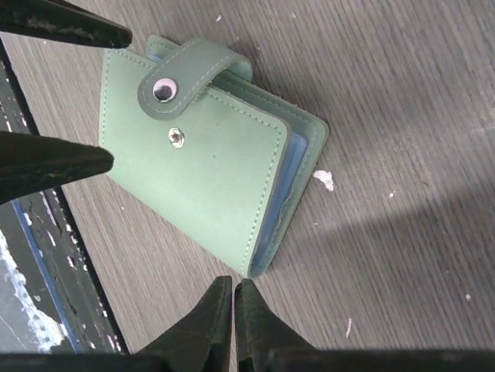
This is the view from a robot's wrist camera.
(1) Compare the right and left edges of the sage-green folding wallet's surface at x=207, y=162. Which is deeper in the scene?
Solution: the left edge
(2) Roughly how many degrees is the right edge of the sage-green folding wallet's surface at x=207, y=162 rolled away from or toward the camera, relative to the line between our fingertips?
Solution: toward the camera by 38°
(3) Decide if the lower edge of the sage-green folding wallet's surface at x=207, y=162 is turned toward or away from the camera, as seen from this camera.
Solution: away from the camera
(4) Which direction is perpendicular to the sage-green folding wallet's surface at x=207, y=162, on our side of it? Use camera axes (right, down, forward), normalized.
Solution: x=-0.59, y=0.22, z=-0.77
